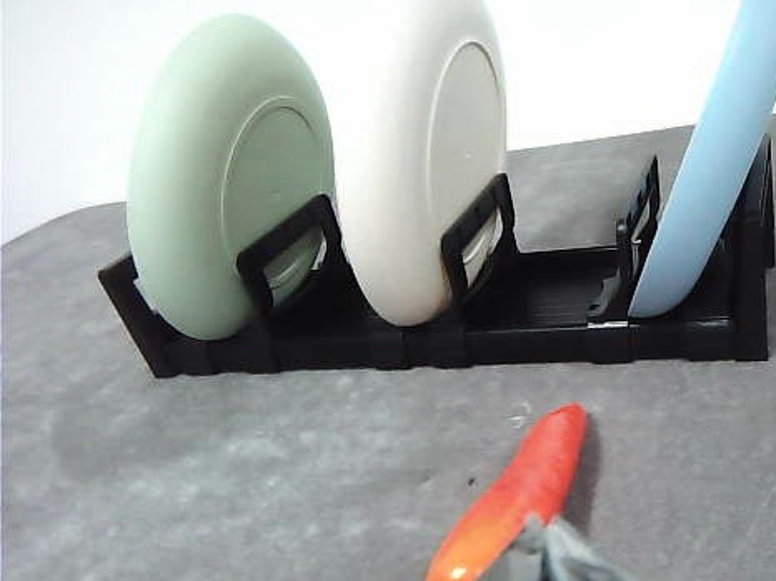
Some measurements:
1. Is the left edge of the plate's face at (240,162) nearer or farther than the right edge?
nearer
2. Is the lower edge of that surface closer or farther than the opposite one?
farther
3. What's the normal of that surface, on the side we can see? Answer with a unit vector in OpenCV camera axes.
[0.90, 0.23, -0.37]
